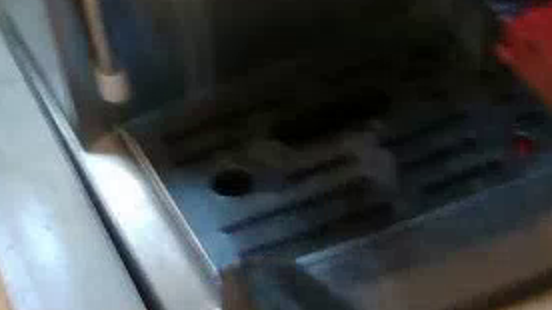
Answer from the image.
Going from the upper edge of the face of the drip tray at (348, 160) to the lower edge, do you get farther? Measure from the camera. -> No.
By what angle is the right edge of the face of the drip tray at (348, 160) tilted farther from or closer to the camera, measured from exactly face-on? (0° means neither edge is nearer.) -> 3 degrees closer.
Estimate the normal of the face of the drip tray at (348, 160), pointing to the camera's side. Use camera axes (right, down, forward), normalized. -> (-0.07, -0.72, -0.69)
